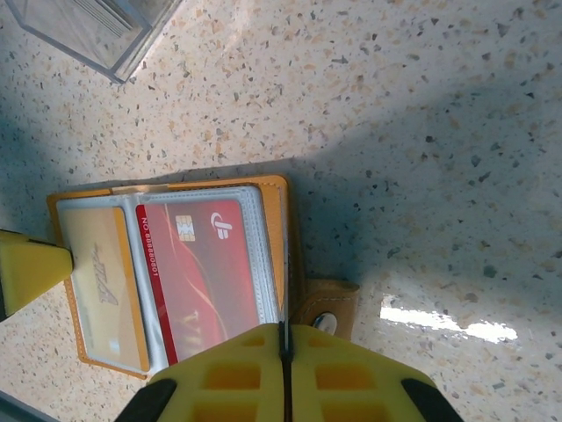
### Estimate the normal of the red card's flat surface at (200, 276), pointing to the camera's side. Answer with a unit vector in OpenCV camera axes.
(-0.44, 0.20, -0.87)

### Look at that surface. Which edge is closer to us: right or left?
right

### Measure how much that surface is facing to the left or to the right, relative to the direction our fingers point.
26° left

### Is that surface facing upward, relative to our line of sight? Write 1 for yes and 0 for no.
0

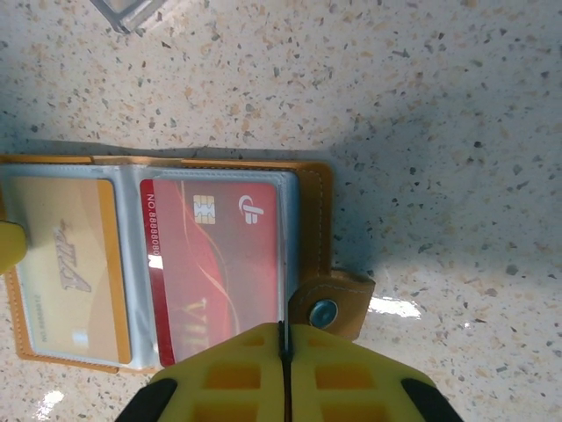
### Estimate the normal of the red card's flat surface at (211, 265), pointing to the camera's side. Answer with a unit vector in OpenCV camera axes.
(-0.25, 0.22, -0.94)

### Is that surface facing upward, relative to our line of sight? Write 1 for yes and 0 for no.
0

